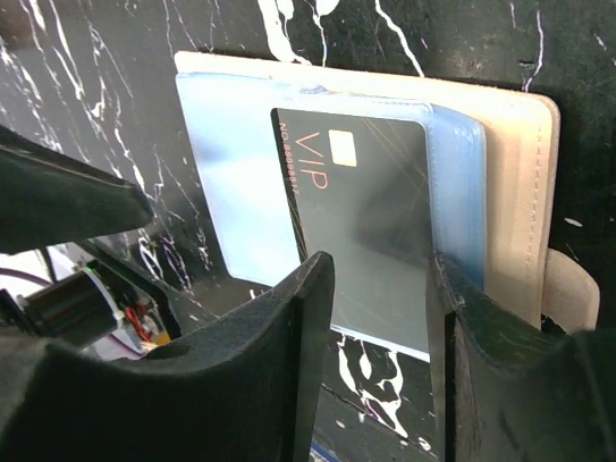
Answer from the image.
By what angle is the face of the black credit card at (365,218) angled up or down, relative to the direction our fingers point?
Up by 16°.

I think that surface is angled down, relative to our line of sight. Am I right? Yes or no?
Yes.

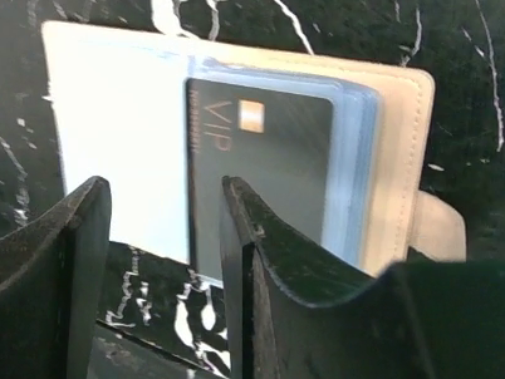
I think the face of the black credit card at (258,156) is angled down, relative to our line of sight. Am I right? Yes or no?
Yes.

